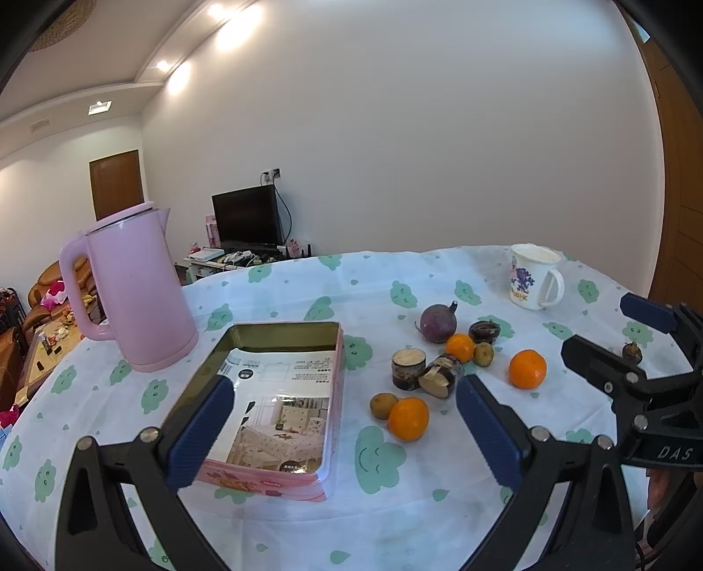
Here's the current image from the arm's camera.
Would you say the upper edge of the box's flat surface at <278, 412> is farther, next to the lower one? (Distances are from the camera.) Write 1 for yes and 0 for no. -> 1
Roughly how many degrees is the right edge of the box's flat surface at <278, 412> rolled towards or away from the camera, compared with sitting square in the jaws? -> Towards by 5°.
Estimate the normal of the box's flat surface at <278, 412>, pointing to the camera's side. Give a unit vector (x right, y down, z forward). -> [-0.06, -0.91, -0.40]
